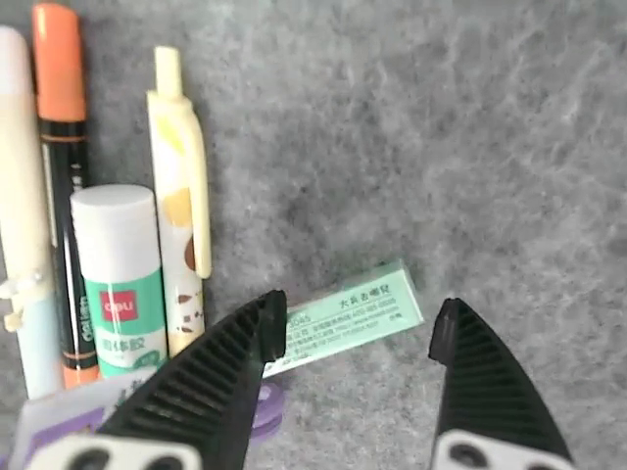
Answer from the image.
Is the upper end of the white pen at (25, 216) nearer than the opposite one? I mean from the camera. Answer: Yep.
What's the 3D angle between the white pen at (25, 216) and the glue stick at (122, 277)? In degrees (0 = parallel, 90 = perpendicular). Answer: 8°.
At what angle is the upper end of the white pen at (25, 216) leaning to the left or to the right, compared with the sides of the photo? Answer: To the left by 4°.
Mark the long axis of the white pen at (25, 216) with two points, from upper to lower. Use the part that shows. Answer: (13, 27) and (41, 396)
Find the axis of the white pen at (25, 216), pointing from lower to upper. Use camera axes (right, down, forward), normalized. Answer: x=0.15, y=-0.92, z=-0.35
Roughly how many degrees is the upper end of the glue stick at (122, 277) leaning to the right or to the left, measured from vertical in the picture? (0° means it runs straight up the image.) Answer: To the left by 6°.
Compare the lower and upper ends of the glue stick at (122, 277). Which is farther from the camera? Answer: The lower end.
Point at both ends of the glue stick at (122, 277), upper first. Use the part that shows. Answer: (112, 184) and (133, 372)
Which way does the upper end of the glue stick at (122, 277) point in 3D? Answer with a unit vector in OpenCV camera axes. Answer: x=0.03, y=-0.95, z=-0.30
